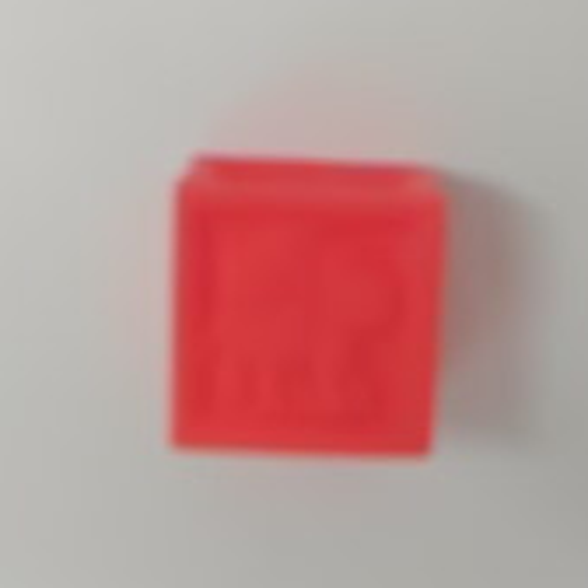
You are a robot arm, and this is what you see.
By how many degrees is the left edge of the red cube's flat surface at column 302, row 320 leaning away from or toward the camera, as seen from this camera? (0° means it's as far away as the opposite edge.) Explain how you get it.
Normal (right, down, forward): [0.01, 0.12, -0.99]
Result: 1 deg toward
